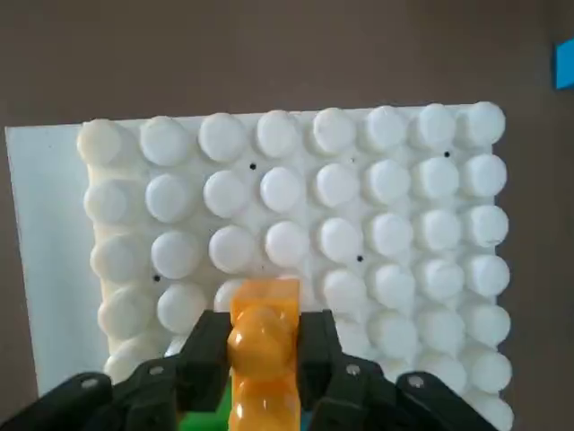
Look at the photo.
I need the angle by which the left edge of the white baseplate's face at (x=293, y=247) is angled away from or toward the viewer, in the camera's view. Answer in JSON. {"direction": "toward", "degrees": 8}
